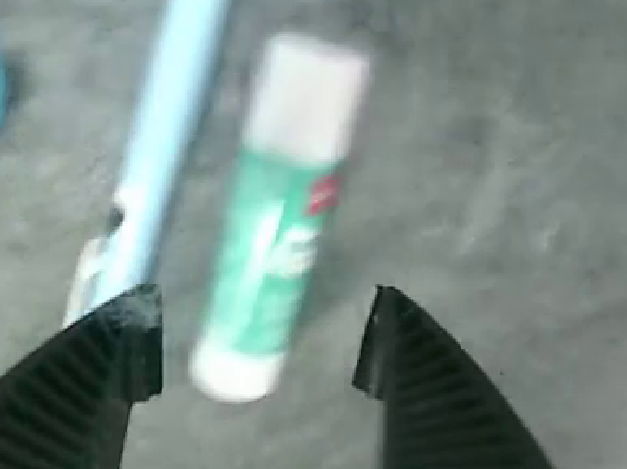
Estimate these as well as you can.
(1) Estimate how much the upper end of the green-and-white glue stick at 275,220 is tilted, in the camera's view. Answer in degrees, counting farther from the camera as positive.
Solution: -20
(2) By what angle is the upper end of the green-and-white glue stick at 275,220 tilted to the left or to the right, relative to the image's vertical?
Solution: 14° to the right.
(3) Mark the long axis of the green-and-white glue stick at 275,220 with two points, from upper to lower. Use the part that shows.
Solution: 321,40 and 228,403
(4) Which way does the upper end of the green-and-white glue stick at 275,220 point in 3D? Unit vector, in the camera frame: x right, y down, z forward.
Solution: x=0.25, y=-0.91, z=-0.33
